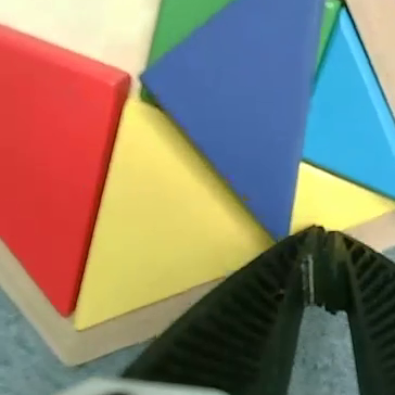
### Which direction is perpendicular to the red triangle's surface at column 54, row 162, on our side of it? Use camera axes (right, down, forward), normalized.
(-0.31, 0.43, -0.85)

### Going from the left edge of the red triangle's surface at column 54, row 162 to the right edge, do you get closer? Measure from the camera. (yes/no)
yes

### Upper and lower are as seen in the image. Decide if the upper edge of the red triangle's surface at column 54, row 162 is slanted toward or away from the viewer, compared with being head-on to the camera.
toward

